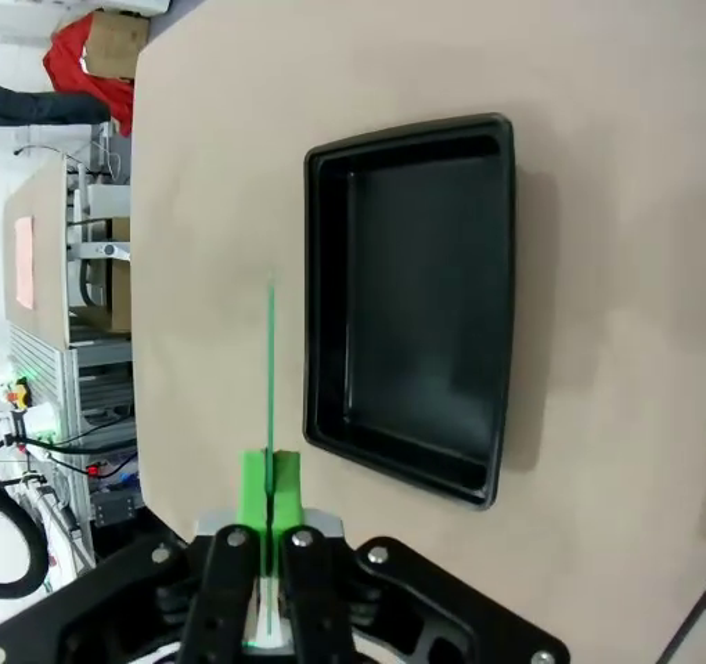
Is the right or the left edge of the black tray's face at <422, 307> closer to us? the right edge
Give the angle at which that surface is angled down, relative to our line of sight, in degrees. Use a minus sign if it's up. 3
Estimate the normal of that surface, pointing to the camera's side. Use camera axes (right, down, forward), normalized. x=-0.66, y=0.08, z=-0.75
